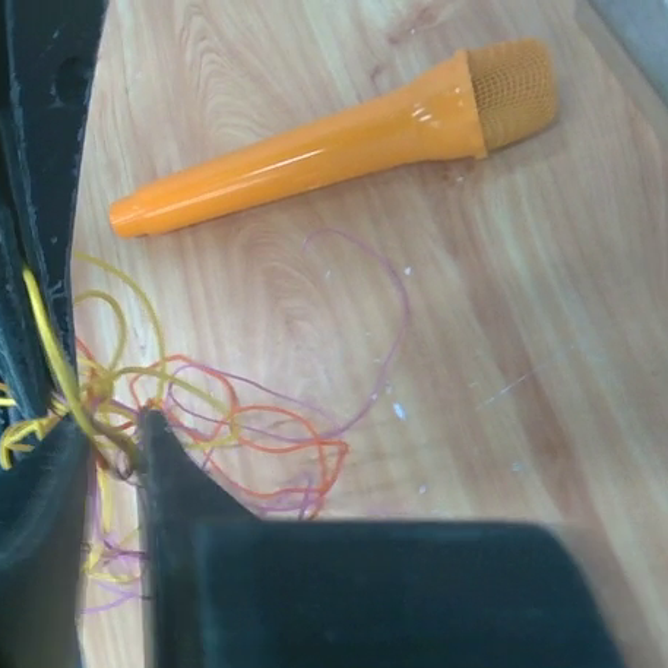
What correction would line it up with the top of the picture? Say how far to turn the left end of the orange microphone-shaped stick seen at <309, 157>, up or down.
Turn it up by 18 deg.

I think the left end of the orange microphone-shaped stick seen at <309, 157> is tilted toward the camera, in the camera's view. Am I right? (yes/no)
No.

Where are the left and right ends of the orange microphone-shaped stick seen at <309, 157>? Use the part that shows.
<111, 223> and <553, 76>

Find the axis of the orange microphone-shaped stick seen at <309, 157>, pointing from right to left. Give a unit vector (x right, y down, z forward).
x=-0.94, y=0.16, z=0.30

